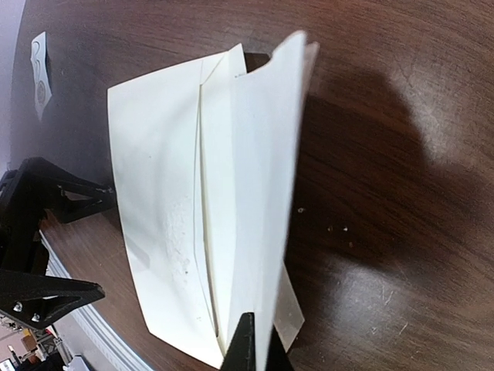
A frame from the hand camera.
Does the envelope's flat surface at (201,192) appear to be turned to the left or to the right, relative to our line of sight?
left
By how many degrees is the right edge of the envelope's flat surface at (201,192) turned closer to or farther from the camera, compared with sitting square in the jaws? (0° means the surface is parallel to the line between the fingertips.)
29° closer
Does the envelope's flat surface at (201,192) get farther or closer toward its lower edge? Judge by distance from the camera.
farther
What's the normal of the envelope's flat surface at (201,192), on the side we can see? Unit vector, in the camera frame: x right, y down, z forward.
(-0.51, 0.19, -0.84)
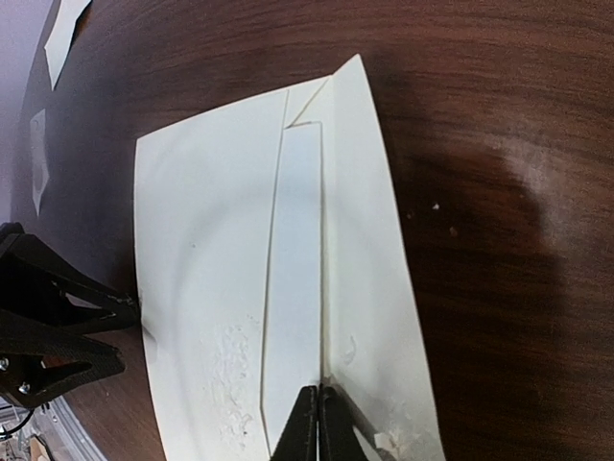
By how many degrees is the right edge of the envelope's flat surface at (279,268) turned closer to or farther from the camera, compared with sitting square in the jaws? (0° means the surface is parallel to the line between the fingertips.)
30° closer
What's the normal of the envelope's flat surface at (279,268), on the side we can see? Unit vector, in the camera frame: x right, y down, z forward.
(-0.52, 0.01, -0.86)
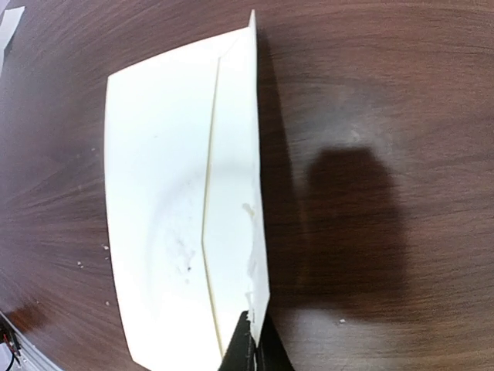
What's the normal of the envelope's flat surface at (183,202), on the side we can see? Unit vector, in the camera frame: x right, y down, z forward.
(-0.37, 0.04, -0.93)
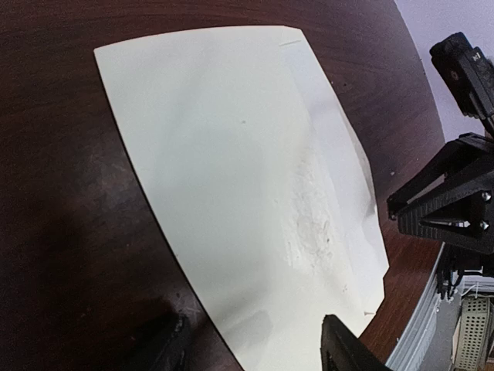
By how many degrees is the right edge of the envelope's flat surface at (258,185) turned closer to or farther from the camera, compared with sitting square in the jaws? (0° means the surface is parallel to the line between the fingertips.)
37° farther
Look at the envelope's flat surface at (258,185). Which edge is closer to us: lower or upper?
lower
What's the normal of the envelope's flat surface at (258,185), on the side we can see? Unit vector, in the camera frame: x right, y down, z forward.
(0.58, -0.11, -0.81)
